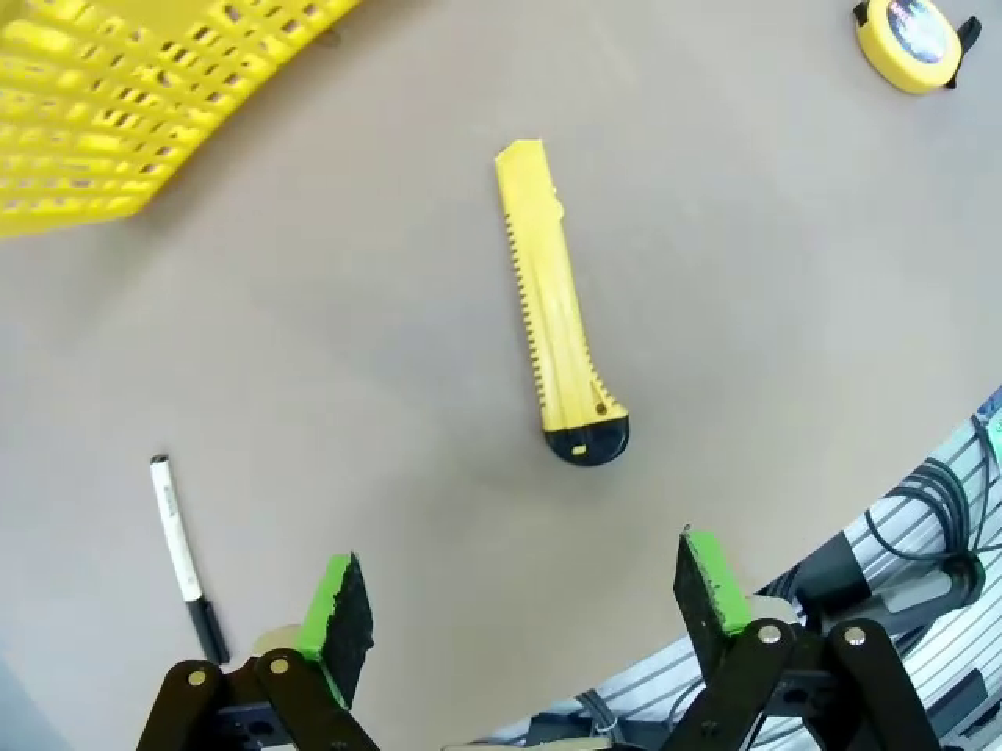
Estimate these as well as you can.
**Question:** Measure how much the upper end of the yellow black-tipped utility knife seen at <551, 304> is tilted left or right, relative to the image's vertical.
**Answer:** Left by 13°

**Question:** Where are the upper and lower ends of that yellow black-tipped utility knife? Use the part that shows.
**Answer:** <512, 142> and <587, 467>

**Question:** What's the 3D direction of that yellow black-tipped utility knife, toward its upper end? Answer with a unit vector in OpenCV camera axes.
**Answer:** [-0.22, -0.97, -0.07]

